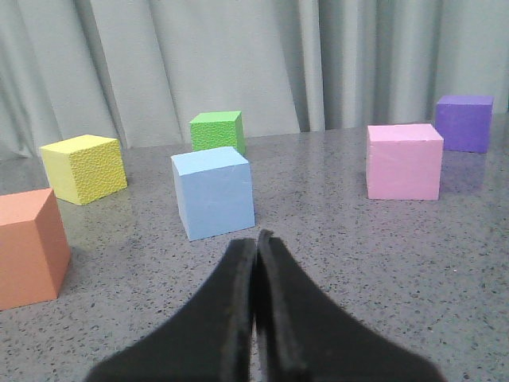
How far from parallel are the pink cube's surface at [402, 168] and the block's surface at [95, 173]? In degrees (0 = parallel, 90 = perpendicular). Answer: 66°
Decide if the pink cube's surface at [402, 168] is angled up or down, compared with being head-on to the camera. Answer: down
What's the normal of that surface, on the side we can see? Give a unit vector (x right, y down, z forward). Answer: [-0.23, 0.39, -0.89]
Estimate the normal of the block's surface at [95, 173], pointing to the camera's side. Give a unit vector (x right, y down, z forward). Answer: [0.79, 0.17, -0.58]
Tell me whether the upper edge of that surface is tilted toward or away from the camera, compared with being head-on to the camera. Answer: toward the camera
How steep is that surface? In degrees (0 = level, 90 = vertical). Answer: 90°
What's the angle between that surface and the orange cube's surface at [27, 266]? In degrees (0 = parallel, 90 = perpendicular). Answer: 36°
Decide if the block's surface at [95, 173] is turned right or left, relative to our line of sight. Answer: right
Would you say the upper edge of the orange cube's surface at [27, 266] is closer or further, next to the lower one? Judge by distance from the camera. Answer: closer
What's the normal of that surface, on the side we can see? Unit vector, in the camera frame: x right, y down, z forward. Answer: [0.29, 0.35, -0.89]
